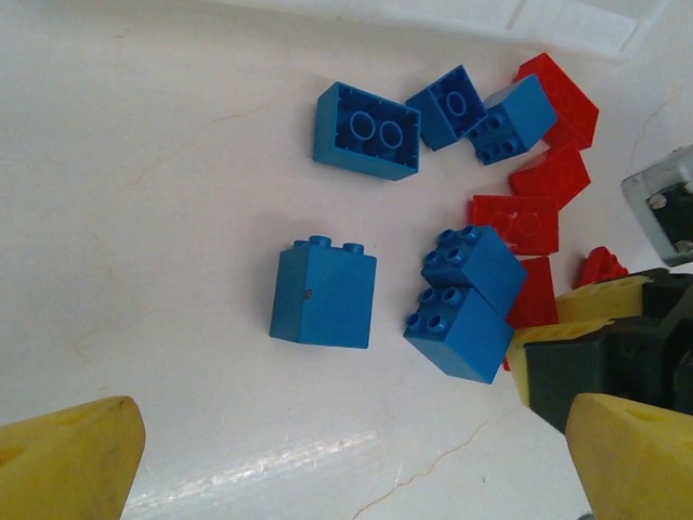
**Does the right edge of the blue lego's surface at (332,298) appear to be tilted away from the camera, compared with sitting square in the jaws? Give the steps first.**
Normal (right, down, forward): x=0.49, y=-0.08, z=-0.87
Line between the fingertips: x=1.00, y=-0.02, z=-0.02
Result: yes

